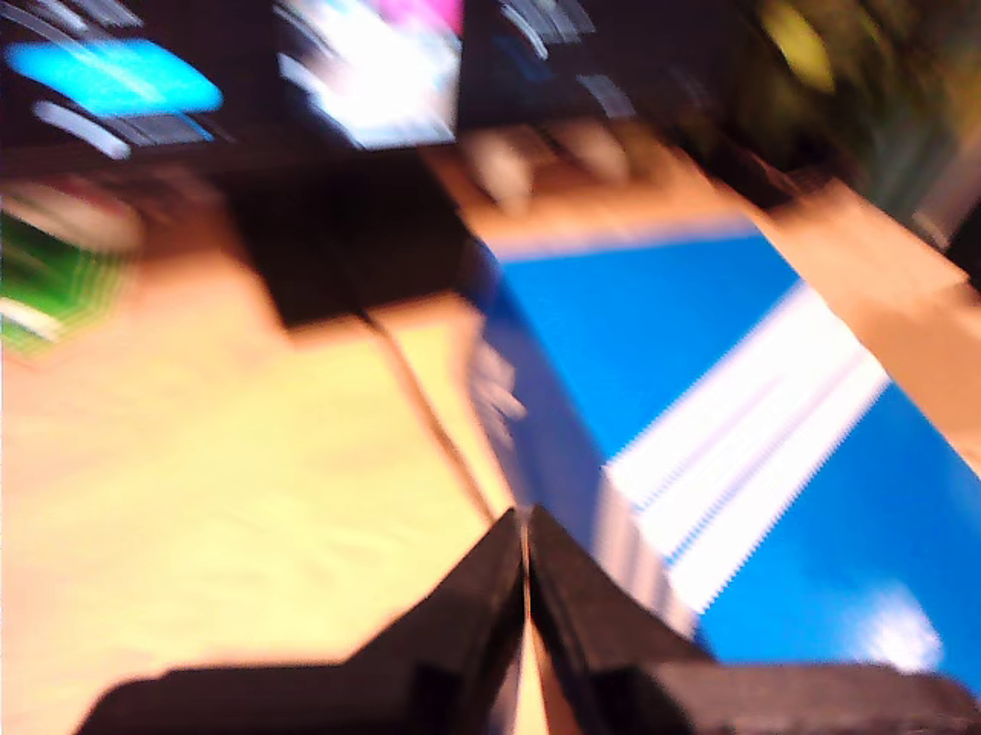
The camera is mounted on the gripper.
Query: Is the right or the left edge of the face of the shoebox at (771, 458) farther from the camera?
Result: the right edge
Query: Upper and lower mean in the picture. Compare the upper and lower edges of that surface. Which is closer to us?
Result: the lower edge
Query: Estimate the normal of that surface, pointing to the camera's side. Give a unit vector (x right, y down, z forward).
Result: [0.16, -0.68, -0.72]
